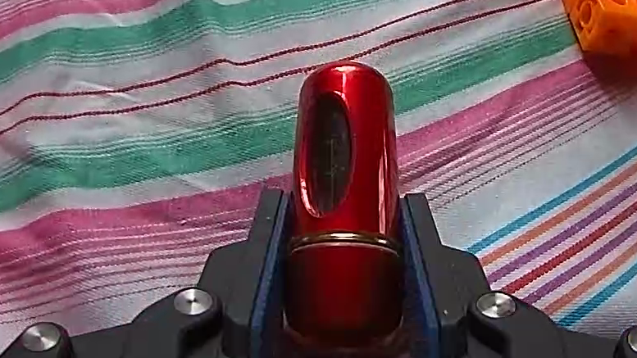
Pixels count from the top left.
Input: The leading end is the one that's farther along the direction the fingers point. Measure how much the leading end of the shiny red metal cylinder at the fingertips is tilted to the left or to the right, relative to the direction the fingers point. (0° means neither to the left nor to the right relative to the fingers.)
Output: left by 1°
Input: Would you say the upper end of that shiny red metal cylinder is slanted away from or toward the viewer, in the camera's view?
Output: away
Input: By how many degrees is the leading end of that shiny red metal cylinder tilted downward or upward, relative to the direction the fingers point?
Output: up by 37°
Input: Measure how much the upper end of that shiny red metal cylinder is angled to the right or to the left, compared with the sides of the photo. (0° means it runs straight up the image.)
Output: left by 1°
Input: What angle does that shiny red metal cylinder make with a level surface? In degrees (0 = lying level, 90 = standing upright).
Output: 2°
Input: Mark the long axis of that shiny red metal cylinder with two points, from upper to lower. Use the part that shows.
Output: (342, 62) and (348, 347)
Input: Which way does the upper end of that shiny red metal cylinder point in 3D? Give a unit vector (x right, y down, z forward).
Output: x=0.01, y=-0.90, z=0.44
